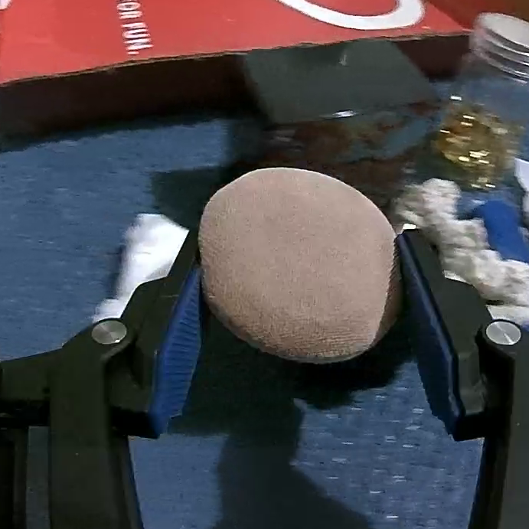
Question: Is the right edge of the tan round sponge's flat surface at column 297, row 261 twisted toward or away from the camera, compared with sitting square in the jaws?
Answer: Away.

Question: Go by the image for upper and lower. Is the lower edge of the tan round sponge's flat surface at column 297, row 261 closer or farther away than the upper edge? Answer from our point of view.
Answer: Closer.

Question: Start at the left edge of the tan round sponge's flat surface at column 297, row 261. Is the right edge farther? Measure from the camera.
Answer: Yep.

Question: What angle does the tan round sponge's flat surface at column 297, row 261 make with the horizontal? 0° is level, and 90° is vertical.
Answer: 4°.

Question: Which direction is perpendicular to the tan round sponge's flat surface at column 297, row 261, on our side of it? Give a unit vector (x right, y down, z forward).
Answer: [0.17, -0.52, -0.83]

